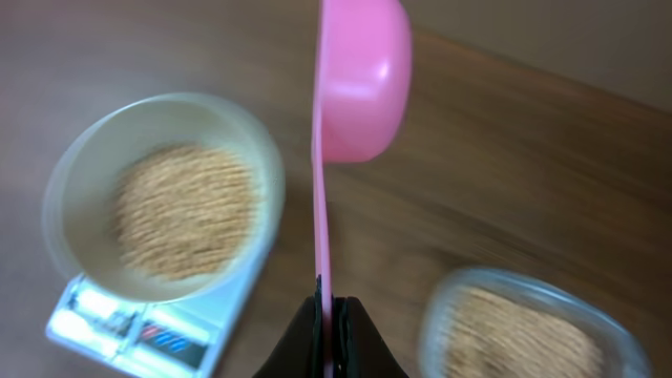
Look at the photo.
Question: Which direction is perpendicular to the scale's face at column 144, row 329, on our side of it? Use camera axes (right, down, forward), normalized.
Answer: x=0.01, y=-0.20, z=-0.98

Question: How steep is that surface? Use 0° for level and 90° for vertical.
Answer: 7 degrees

